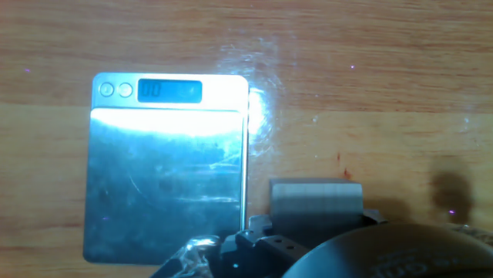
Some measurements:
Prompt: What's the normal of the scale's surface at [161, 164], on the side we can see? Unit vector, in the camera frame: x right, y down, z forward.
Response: x=-0.03, y=-0.08, z=-1.00

